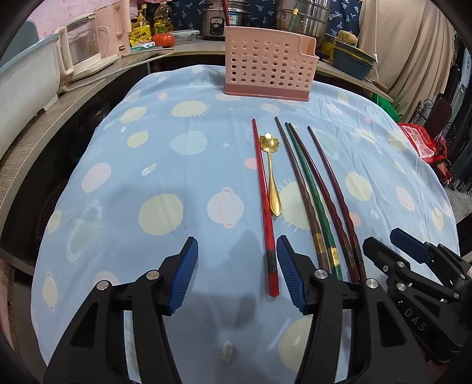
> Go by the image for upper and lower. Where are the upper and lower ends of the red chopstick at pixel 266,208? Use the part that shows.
253,118 and 273,297
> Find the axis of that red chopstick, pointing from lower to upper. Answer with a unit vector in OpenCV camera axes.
(-0.01, -0.81, 0.59)
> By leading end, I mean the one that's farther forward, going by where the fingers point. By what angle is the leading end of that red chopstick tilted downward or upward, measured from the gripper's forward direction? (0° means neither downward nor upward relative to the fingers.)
39° up
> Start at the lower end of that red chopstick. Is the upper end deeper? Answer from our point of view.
yes
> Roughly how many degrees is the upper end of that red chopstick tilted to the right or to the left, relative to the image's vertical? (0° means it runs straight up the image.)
7° left
